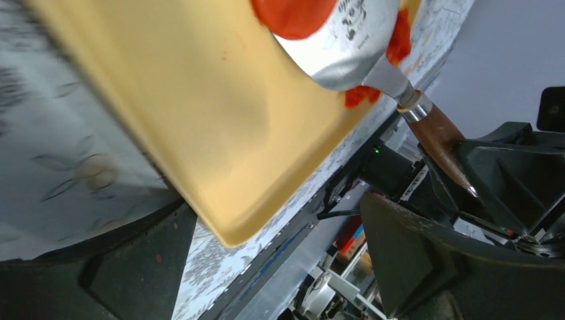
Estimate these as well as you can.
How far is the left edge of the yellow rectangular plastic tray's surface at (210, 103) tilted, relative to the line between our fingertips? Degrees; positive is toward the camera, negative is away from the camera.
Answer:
49
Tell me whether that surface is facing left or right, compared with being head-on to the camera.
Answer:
Right
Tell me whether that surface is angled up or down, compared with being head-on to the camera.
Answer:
Down
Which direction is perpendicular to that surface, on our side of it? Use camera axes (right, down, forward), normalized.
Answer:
(0.75, 0.54, -0.39)
